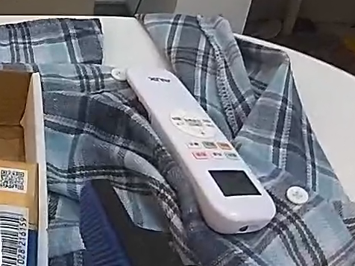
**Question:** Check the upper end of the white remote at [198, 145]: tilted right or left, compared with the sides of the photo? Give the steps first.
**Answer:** Ends: upper [136, 58]; lower [255, 234]
Result: Left

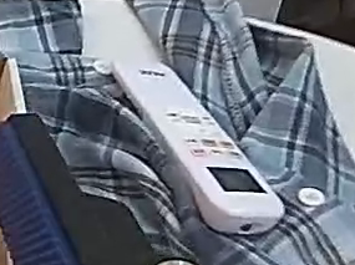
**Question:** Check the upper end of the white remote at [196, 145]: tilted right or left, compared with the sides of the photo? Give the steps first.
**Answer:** Ends: upper [134, 53]; lower [256, 238]
Result: Left

